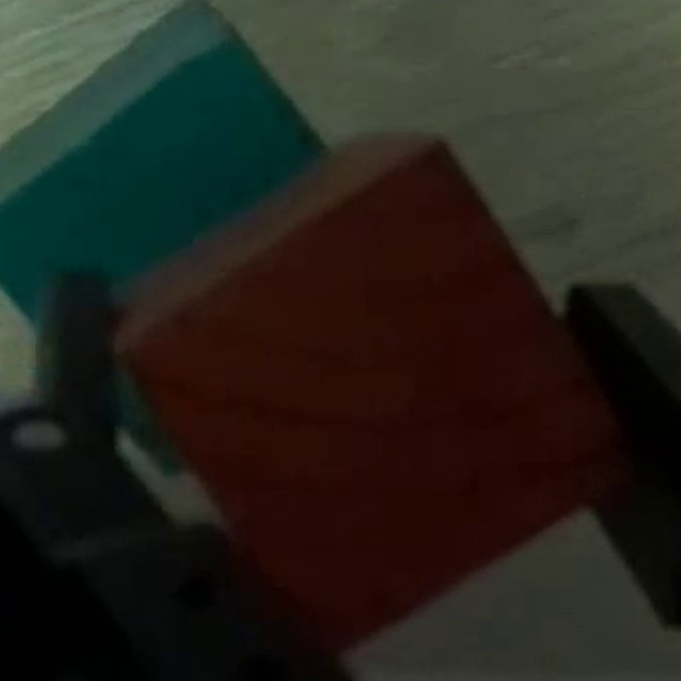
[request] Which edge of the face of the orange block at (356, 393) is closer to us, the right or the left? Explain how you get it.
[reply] Normal (right, down, forward): x=0.20, y=0.03, z=-0.98
Result: left
